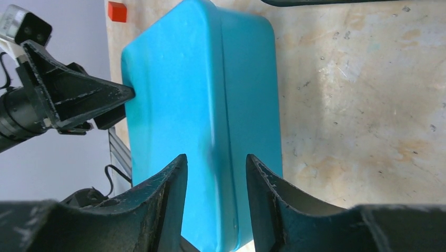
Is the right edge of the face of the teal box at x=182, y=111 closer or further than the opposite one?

Closer.

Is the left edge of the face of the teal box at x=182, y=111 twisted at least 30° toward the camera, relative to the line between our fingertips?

Nope.

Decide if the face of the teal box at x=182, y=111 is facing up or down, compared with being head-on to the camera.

Down.

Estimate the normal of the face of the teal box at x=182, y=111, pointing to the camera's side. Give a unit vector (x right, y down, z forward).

x=-0.78, y=0.12, z=-0.62

